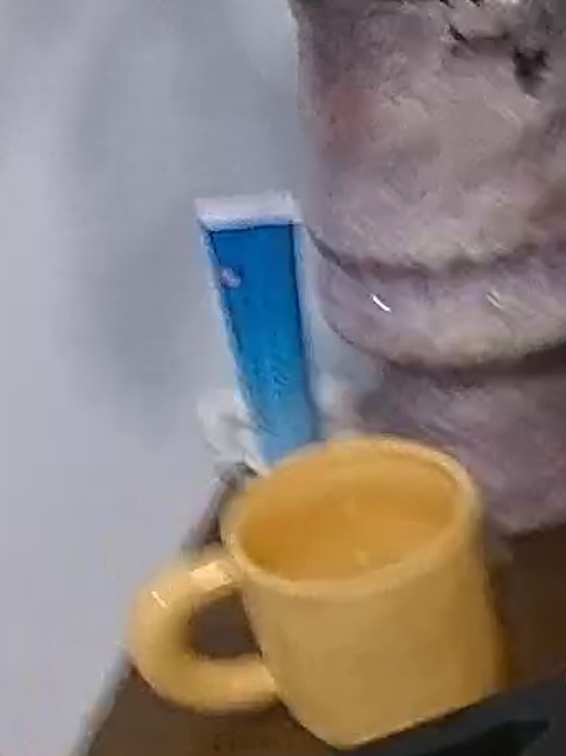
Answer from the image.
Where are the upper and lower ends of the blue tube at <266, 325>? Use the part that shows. <244, 191> and <292, 458>
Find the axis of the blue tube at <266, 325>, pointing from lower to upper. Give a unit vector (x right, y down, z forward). x=-0.18, y=-0.90, z=-0.41
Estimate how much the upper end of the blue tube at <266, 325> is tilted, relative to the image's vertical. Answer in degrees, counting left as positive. 10
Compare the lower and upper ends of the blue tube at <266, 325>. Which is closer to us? Upper.
